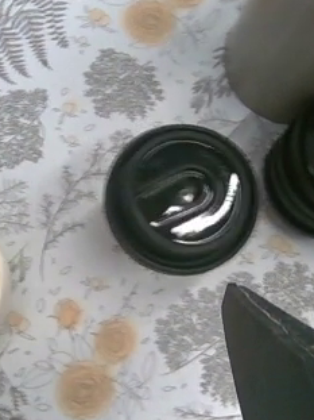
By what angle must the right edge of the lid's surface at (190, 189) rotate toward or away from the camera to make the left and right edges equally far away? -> turn it toward the camera by 12 degrees
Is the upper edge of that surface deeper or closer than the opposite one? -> deeper
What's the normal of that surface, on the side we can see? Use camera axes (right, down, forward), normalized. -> (0.13, -0.23, -0.96)
